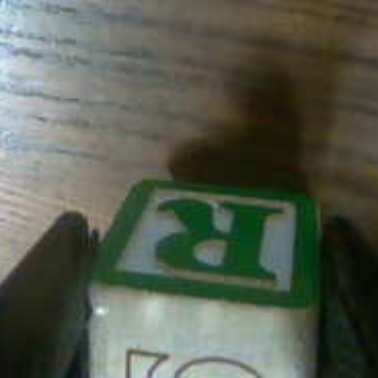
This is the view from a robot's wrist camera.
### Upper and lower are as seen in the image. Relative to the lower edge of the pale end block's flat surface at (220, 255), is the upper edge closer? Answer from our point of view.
No.

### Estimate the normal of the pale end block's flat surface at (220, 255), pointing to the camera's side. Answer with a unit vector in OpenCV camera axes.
x=0.02, y=-0.86, z=-0.51

